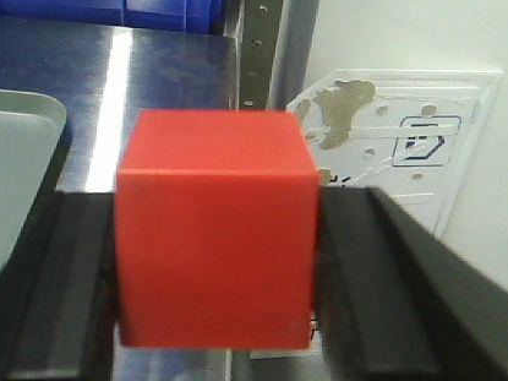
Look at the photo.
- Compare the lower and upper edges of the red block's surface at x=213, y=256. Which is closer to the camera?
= the upper edge
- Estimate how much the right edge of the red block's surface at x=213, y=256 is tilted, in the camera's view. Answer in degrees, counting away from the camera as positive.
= 3
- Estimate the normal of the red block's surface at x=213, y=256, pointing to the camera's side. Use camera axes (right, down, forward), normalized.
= [0.10, 0.45, -0.89]
